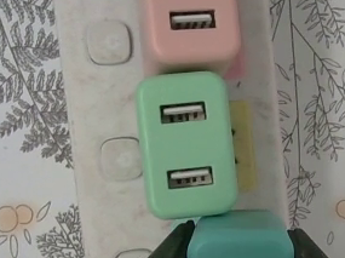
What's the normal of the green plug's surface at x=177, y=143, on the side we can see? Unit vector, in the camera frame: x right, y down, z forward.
[-0.04, -0.05, -1.00]
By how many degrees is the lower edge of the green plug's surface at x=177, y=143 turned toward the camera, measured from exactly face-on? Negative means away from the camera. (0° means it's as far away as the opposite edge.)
1
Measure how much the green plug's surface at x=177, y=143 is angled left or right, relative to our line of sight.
left by 1°
